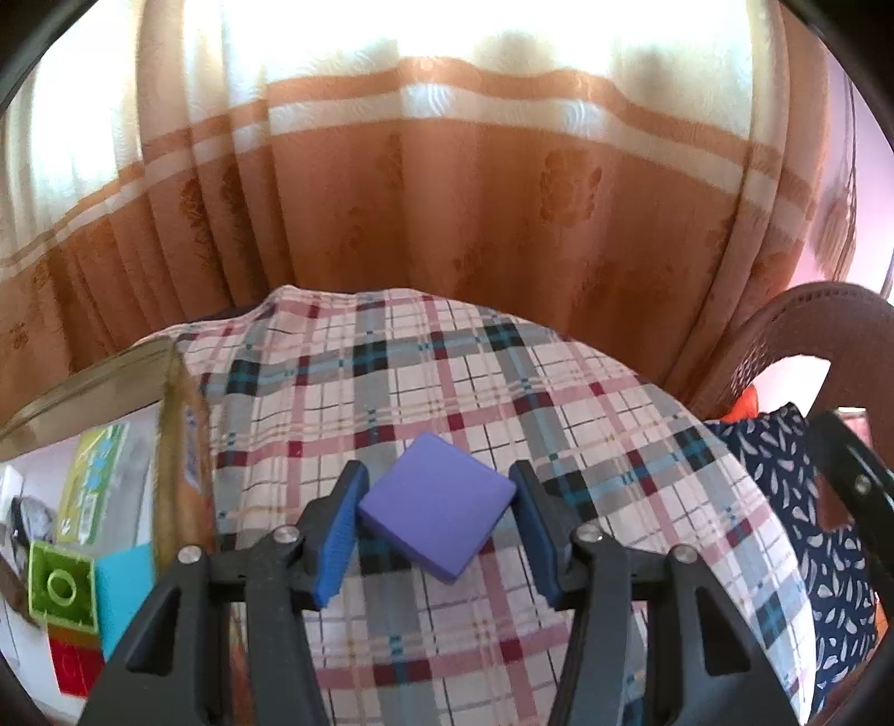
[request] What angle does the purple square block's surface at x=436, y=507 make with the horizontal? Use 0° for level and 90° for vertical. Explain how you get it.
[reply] Normal (right, down, forward): [0.00, -0.69, -0.72]
Up: [-0.02, -0.69, -0.72]
Result: 1 degree
